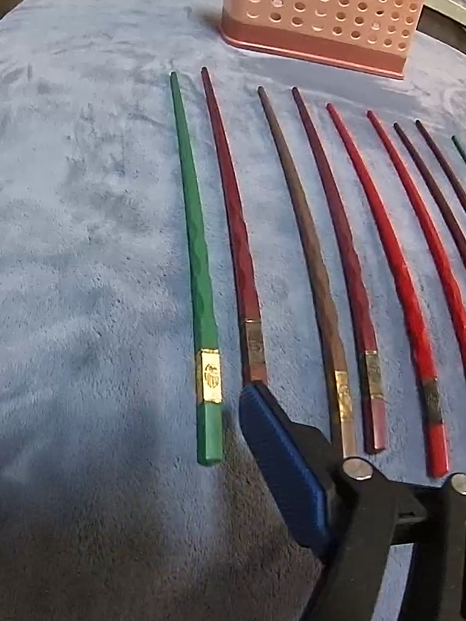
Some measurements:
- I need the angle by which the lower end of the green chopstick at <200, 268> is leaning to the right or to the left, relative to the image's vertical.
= 6° right
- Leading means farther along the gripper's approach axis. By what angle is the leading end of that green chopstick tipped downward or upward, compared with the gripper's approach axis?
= 39° up
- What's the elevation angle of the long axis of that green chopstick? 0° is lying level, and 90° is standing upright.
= 1°
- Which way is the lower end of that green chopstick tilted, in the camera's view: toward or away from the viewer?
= toward
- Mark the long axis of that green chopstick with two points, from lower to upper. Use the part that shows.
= <211, 465> and <171, 72>
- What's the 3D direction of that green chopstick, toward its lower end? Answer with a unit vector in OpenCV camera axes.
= (0.11, 0.86, -0.49)
